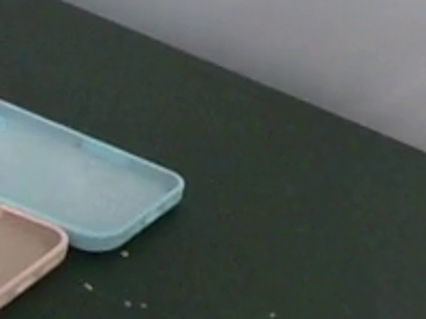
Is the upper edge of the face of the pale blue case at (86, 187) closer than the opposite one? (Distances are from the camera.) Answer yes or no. no
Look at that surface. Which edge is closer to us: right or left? left
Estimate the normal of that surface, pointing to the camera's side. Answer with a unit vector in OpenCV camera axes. (0.19, -0.82, -0.54)
